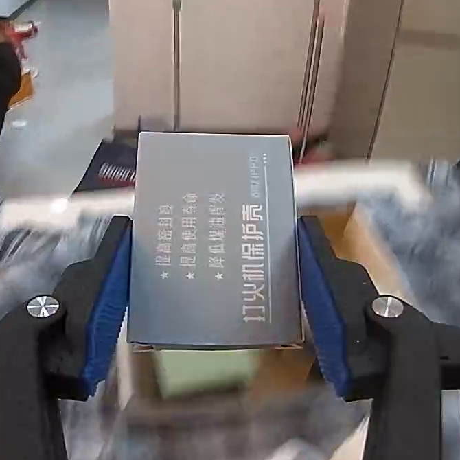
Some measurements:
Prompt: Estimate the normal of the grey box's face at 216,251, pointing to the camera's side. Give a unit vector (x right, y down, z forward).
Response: [0.08, -0.26, -0.96]

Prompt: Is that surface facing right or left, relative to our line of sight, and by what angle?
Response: 3° right

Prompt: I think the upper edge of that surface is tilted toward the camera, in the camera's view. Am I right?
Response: no

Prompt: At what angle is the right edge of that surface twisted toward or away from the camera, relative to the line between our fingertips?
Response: 2° away from the camera

